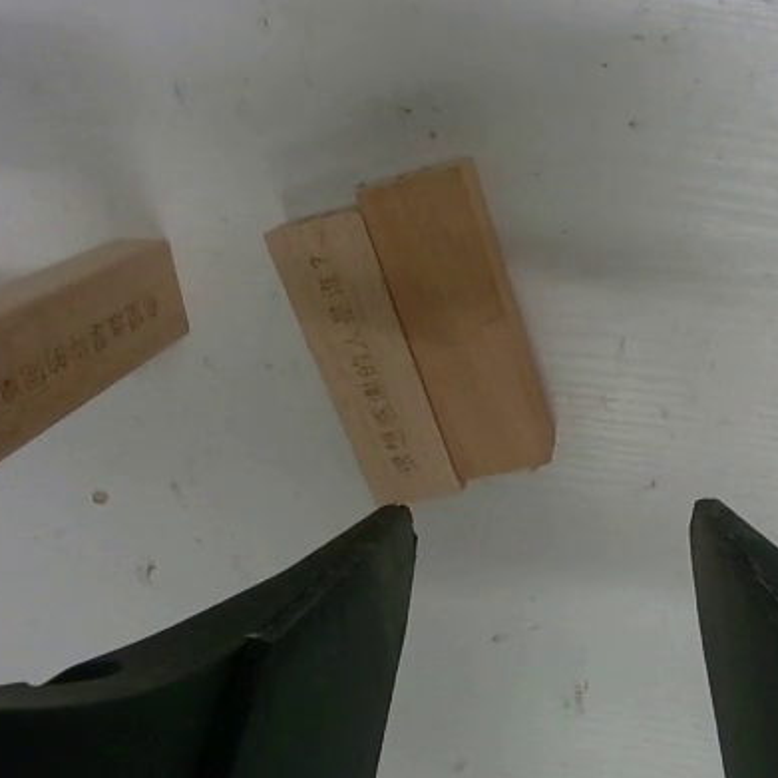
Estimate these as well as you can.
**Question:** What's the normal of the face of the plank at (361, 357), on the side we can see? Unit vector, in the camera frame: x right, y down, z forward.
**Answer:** x=-0.29, y=0.42, z=-0.86

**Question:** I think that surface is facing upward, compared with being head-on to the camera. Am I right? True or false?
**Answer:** false

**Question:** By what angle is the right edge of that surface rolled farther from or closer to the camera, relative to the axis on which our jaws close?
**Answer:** closer by 4 degrees

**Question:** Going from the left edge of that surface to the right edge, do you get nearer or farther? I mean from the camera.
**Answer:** nearer

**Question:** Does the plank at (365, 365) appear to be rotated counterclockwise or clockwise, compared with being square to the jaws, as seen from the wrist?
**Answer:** CCW

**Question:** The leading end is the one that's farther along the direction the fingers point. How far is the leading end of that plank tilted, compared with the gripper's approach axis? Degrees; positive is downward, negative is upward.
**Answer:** -66

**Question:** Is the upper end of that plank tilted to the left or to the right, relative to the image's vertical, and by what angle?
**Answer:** left by 22 degrees

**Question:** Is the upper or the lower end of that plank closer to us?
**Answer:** upper

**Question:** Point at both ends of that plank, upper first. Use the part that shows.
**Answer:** (304, 217) and (423, 505)

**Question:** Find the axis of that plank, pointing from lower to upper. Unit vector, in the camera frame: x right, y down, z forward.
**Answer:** x=-0.35, y=-0.88, z=-0.32

